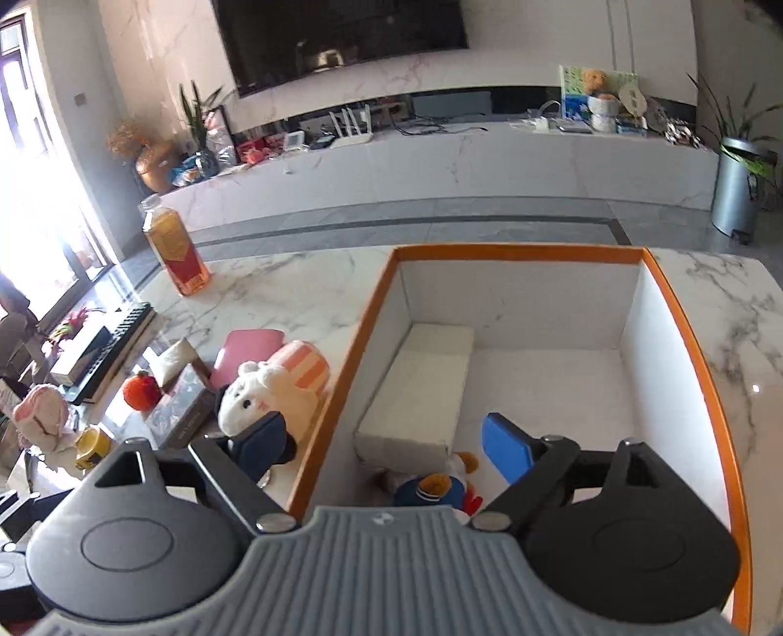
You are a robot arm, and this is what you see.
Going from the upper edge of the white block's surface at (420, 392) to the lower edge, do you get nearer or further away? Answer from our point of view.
Nearer
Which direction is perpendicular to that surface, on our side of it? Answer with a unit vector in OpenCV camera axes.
(-0.06, -0.88, -0.47)
